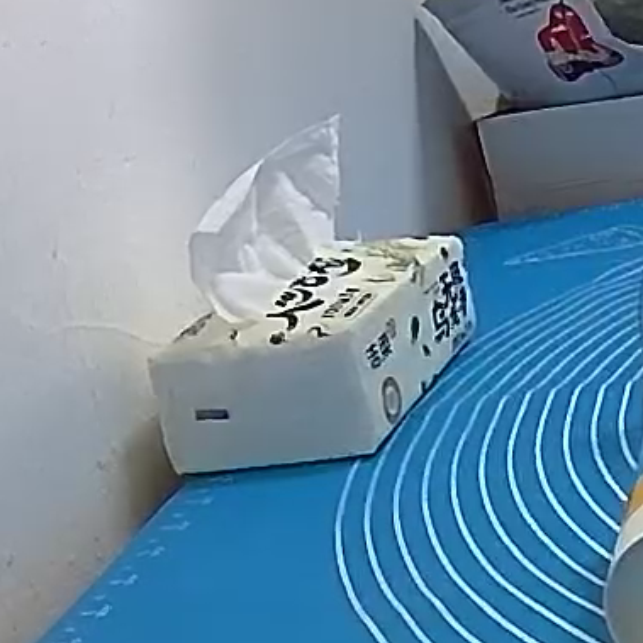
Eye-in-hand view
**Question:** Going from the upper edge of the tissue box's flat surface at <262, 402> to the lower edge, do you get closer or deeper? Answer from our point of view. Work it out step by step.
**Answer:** Normal (right, down, forward): (-0.37, 0.29, -0.88)
Result: deeper

